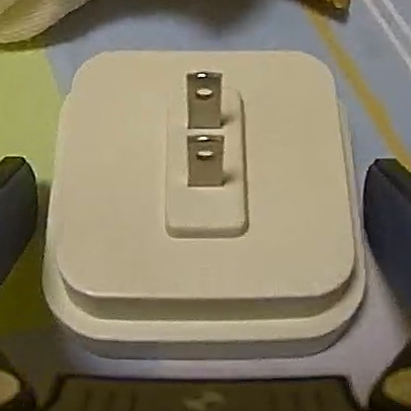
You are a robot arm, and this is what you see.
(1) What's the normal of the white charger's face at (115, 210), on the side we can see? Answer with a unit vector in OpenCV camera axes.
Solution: [0.00, -0.45, -0.89]
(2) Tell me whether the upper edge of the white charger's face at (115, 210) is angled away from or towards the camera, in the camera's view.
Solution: Away
